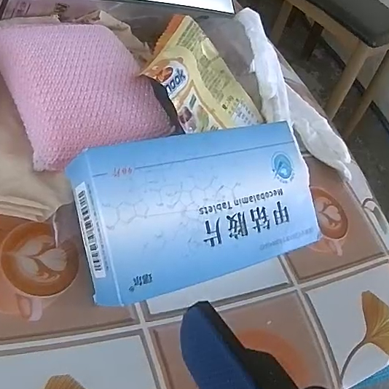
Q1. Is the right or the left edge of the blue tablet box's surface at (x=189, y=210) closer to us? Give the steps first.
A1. Normal (right, down, forward): [0.51, -0.22, -0.83]
Result: left

